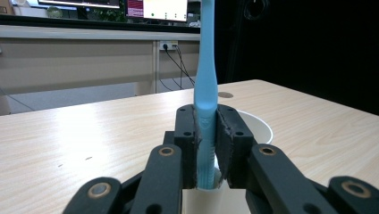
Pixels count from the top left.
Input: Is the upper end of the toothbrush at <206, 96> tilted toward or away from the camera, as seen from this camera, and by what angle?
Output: Toward the camera by 3 deg
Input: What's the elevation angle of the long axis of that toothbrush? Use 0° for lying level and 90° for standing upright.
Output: 71 deg
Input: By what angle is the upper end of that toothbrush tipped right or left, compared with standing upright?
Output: Left by 7 deg
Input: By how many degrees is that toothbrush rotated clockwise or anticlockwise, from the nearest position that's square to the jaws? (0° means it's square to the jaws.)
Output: Anticlockwise by 1 deg
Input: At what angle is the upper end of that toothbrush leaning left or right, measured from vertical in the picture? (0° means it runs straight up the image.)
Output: 0 deg
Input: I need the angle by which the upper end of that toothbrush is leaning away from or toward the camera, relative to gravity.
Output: Away from the camera by 18 deg
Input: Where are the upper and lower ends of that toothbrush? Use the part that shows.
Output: <206, 0> and <206, 188>
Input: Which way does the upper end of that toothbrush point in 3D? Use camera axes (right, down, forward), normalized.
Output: x=-0.01, y=-1.00, z=-0.10
